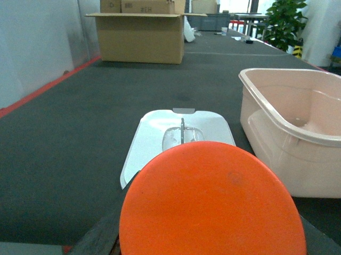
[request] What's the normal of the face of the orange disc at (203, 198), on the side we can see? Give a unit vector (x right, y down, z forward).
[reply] [-0.12, -0.23, -0.97]
